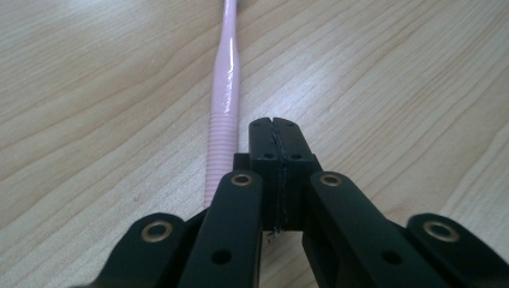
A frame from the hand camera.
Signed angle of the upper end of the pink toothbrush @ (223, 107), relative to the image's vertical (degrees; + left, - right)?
-4
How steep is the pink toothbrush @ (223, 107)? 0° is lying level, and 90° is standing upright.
1°
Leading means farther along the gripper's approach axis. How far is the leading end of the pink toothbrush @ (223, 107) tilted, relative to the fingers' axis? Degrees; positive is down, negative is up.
-51
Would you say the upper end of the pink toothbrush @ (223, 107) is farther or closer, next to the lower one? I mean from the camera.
farther
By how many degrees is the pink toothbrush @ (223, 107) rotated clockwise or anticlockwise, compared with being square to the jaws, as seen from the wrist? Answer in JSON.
{"direction": "clockwise", "degrees": 2}
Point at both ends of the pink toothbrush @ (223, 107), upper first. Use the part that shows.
(232, 0) and (216, 206)
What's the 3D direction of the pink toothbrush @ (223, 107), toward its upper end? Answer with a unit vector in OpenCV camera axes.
(0.02, -0.93, 0.37)
